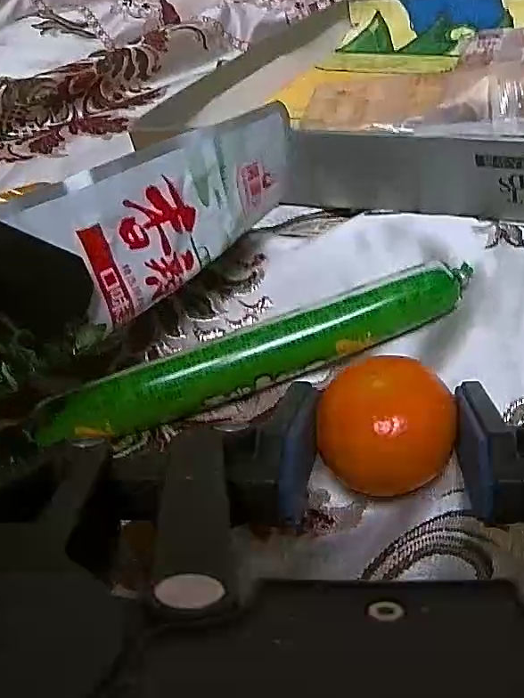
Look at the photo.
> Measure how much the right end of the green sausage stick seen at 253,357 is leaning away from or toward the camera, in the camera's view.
5 deg away from the camera
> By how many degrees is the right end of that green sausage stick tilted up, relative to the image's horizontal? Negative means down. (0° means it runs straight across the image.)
20
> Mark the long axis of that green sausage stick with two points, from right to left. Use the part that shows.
473,274 and 34,434
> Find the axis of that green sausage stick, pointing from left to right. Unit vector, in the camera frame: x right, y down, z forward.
x=0.93, y=-0.35, z=0.09
